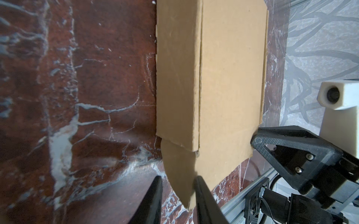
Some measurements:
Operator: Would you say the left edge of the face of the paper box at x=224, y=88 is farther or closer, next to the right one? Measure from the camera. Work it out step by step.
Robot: Normal (right, down, forward): [0.68, 0.11, -0.72]
Result: closer
